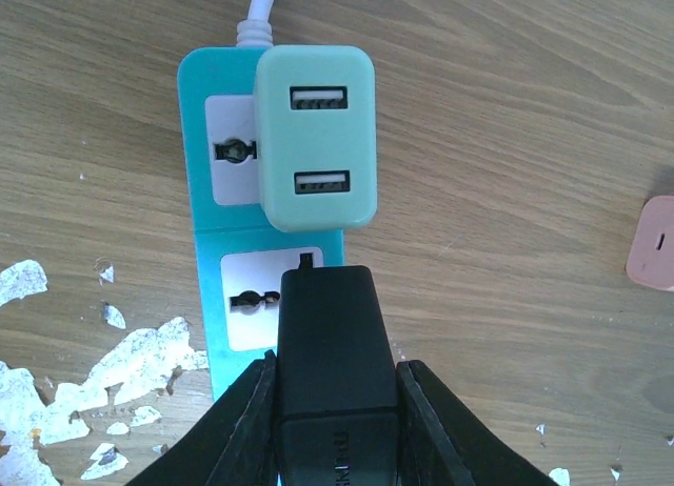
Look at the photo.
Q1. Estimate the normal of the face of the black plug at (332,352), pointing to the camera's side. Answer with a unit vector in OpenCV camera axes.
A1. x=-0.01, y=-0.83, z=-0.55

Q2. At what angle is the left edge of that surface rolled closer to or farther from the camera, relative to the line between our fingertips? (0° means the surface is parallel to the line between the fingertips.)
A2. 0 deg

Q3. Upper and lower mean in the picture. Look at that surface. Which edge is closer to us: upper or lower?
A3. the lower edge

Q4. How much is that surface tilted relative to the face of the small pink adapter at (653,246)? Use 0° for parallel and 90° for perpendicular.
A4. 75 deg

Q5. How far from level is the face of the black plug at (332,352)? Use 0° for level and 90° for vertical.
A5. 68 deg

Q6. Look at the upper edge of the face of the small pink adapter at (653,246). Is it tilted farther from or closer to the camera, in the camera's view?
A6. farther from the camera

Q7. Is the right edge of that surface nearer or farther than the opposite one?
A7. nearer

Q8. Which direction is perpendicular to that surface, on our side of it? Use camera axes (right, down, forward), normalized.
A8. x=-0.96, y=-0.14, z=-0.22

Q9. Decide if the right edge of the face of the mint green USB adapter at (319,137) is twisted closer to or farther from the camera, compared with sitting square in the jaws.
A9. farther from the camera

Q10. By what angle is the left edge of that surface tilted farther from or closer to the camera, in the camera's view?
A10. 8 deg closer to the camera

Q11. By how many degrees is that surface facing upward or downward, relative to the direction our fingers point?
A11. 16 deg upward

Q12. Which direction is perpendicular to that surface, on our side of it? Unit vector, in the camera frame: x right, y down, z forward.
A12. x=0.18, y=0.18, z=-0.97

